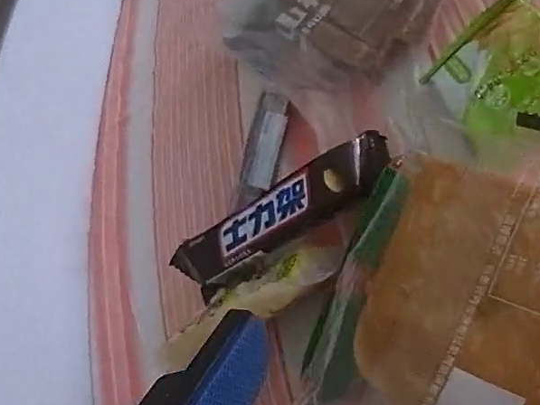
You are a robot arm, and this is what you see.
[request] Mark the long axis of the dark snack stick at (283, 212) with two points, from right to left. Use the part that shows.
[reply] (391, 149) and (178, 276)
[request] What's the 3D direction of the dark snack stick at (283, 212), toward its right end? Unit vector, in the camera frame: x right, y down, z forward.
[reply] [0.76, -0.46, -0.45]
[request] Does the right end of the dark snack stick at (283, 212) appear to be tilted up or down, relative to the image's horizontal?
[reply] Up.
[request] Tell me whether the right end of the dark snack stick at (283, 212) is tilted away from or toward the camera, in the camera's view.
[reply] Toward the camera.
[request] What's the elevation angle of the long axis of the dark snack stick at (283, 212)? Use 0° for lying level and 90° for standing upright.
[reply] 6°.
